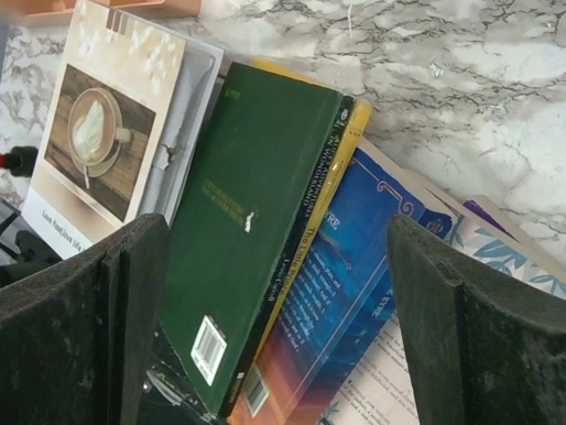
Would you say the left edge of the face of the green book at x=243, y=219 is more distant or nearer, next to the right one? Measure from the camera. More distant
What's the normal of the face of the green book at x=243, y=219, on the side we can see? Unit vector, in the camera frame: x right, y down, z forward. (-0.78, -0.17, -0.61)
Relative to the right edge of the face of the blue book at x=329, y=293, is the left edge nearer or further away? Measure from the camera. Further away
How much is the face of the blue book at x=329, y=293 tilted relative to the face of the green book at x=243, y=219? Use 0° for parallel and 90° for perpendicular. 0°
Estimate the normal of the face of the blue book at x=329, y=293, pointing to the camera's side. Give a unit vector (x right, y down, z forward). (-0.77, -0.17, -0.61)
